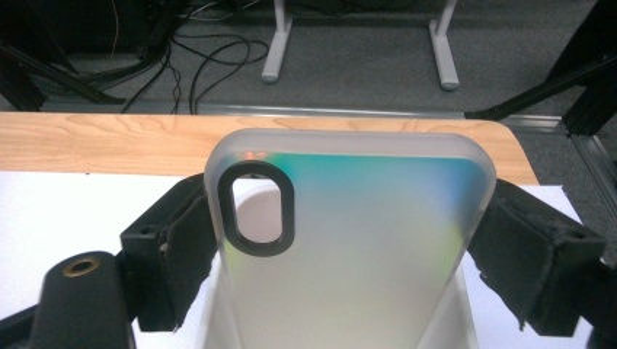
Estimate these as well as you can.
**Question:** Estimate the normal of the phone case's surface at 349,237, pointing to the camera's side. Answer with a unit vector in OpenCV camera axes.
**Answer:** x=-0.01, y=0.50, z=-0.87

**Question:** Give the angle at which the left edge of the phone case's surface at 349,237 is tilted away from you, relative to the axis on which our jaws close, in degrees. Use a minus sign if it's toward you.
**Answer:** 1

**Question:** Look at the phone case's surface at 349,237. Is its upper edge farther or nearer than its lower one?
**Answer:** nearer

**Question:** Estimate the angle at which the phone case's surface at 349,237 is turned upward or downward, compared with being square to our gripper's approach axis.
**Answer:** 12 degrees down

